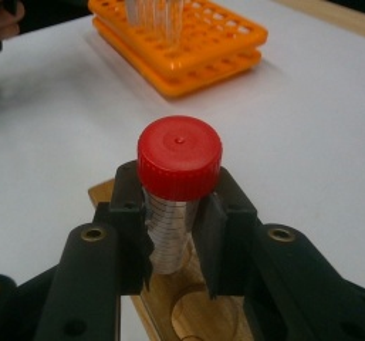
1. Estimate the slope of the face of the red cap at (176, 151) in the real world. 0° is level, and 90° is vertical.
6°
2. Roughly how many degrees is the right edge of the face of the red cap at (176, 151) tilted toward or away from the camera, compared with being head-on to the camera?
5° away from the camera
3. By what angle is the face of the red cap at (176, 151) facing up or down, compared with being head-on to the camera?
42° up
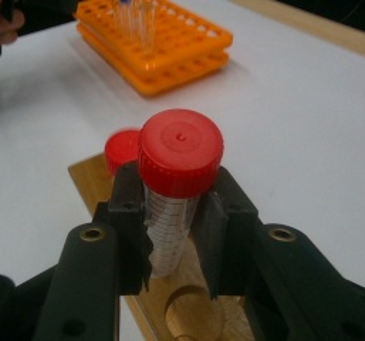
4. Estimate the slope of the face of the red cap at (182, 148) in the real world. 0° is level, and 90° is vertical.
12°
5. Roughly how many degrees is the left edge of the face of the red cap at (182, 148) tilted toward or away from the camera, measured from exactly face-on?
8° toward the camera
